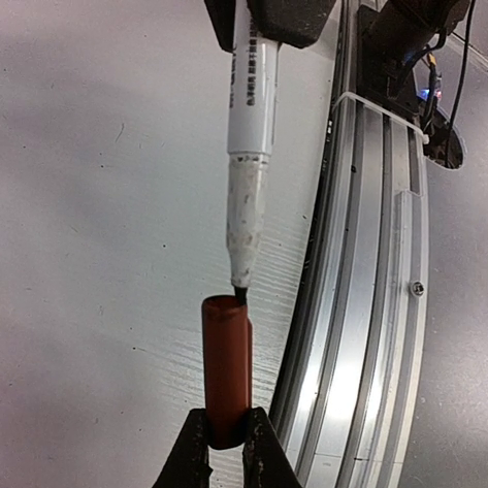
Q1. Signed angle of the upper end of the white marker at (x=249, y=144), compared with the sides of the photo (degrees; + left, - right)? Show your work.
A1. Ends: upper (x=257, y=1); lower (x=239, y=288)
Result: -3

